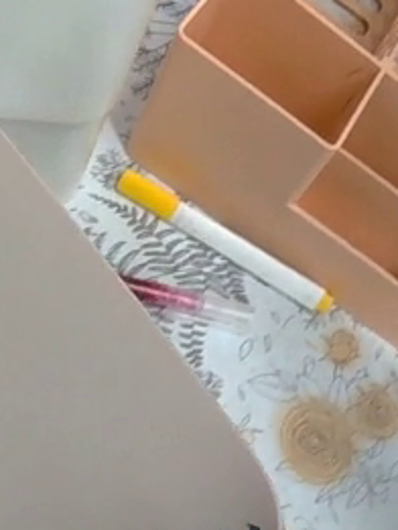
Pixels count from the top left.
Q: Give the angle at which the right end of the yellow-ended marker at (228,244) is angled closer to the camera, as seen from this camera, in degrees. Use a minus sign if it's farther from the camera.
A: -4
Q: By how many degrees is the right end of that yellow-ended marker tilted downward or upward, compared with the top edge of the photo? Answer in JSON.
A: {"direction": "down", "degrees": 32}
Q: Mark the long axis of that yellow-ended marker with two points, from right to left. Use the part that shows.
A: (331,309) and (120,176)
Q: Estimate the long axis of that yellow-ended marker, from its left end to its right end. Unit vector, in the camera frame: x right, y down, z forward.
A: x=0.85, y=0.52, z=0.05
